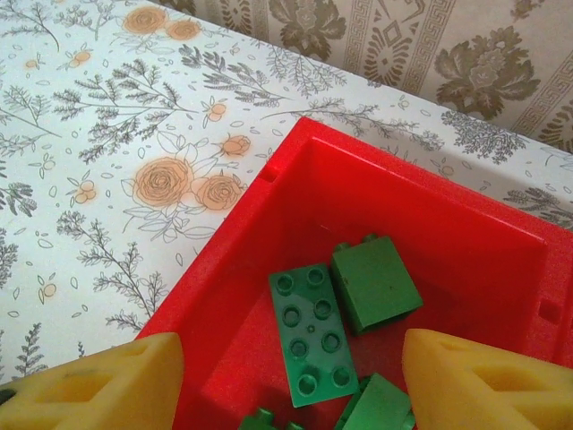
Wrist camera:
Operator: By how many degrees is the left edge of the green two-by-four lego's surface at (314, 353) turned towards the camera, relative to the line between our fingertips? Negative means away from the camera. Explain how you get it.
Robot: Normal (right, down, forward): [-0.04, -0.43, -0.90]
Line between the fingertips: [1.00, -0.02, -0.01]
Result: -2
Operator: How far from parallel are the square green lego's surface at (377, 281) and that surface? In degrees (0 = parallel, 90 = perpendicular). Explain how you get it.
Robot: Normal (right, down, forward): [-0.04, -0.44, -0.90]
Other normal: [-0.04, -0.43, -0.90]
Result: 1°
